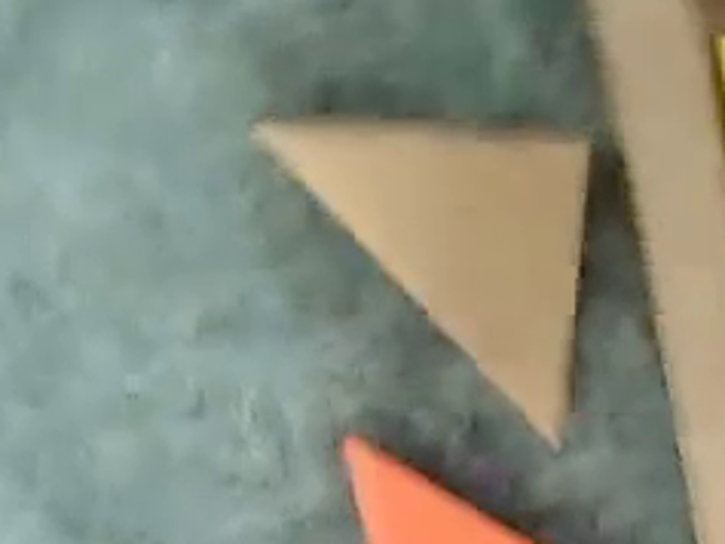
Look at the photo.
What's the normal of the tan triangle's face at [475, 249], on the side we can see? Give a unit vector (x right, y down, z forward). (0.03, 0.26, -0.97)
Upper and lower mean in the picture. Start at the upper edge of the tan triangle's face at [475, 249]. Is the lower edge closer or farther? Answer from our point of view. farther
